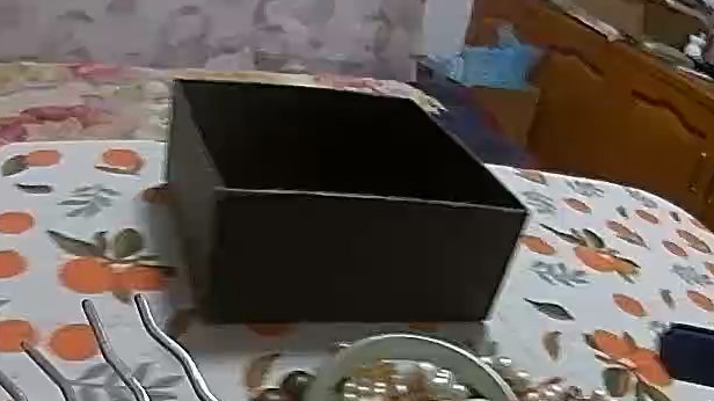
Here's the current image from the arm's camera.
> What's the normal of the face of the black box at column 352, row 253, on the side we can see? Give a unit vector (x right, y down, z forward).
[0.32, 0.49, -0.81]
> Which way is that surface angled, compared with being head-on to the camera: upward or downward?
Downward.
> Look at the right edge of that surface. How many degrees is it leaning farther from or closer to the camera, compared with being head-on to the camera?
22° farther from the camera.
